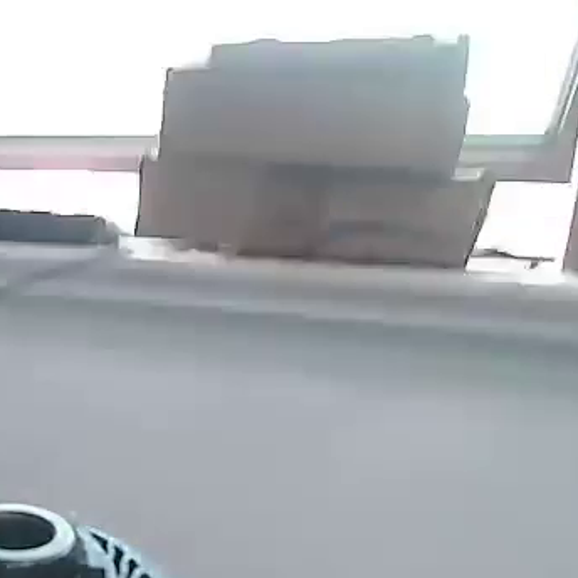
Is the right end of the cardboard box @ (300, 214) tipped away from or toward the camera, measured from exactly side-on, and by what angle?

away from the camera by 8°

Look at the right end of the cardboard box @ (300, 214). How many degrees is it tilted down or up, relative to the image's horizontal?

down by 5°

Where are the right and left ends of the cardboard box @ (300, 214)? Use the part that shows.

(482, 229) and (138, 200)

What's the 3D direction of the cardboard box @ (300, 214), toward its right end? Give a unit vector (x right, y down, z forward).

[0.98, 0.12, 0.14]

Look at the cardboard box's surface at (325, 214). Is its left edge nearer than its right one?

yes

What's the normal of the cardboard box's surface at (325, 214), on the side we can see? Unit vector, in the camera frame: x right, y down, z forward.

[0.12, 0.16, -0.98]

